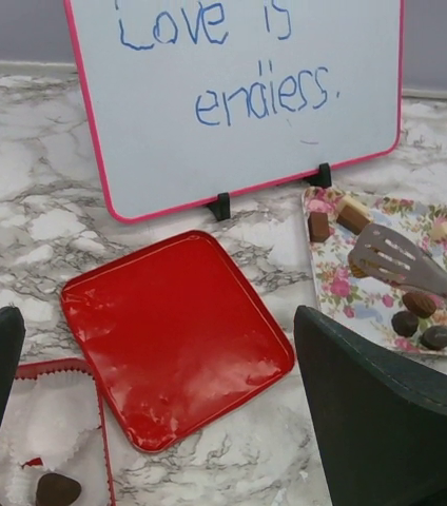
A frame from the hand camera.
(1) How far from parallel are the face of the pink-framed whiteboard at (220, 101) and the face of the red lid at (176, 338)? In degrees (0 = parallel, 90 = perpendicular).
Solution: 49 degrees
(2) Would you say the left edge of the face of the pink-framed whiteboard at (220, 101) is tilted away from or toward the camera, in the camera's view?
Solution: Toward
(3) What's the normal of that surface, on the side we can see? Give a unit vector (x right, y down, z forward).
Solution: [0.49, 0.27, -0.83]
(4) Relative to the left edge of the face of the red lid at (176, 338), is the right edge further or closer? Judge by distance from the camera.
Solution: Further
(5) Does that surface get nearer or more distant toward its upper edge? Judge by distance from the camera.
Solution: More distant
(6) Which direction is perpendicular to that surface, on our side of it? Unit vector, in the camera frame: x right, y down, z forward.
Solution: [0.25, -0.52, -0.81]
